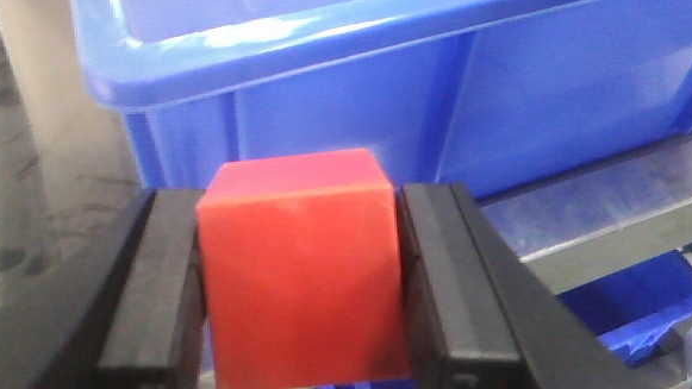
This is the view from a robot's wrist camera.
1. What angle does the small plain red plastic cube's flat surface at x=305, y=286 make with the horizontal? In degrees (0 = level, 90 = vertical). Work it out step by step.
Normal (right, down, forward): (0.14, 0.24, -0.96)
Up: (0.04, -0.61, -0.79)
Result: 52°
